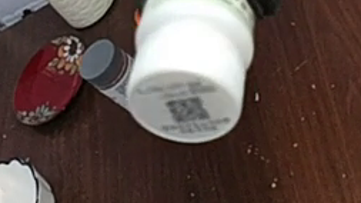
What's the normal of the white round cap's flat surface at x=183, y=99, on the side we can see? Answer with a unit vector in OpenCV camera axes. [-0.13, 0.74, -0.66]
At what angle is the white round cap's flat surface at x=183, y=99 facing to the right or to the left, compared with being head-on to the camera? To the left by 10°.
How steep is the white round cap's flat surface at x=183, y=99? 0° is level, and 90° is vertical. 76°.
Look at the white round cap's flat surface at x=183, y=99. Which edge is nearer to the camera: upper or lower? The upper edge.
